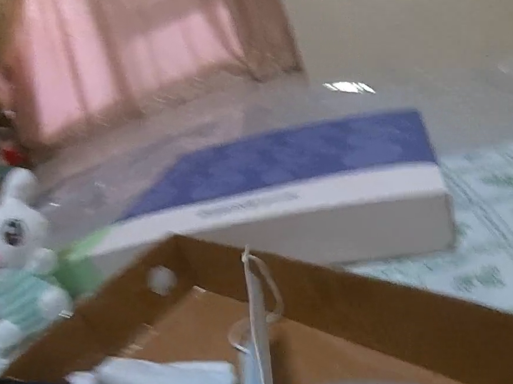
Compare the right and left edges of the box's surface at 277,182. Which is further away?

The left edge.

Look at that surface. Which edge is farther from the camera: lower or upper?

The upper edge.

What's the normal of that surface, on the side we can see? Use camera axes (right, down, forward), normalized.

[-0.32, -0.88, -0.36]

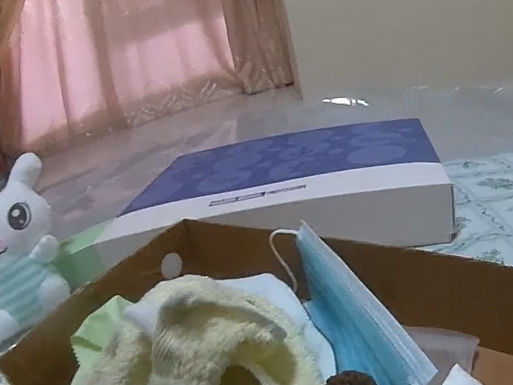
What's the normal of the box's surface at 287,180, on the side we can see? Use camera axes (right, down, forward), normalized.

[-0.25, -0.91, -0.33]

